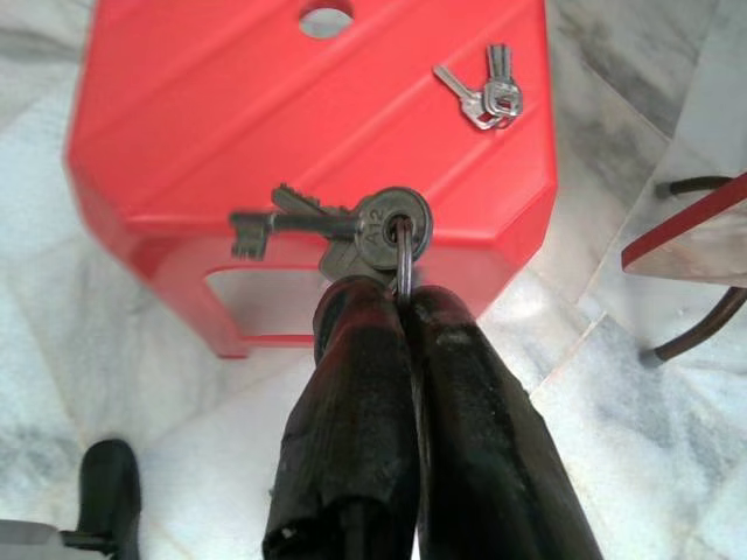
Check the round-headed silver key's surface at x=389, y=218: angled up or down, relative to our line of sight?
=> up
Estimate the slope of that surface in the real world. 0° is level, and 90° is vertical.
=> 20°
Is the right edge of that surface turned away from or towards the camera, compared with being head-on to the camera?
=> towards
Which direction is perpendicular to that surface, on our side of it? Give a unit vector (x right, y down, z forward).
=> [-0.27, -0.30, -0.92]
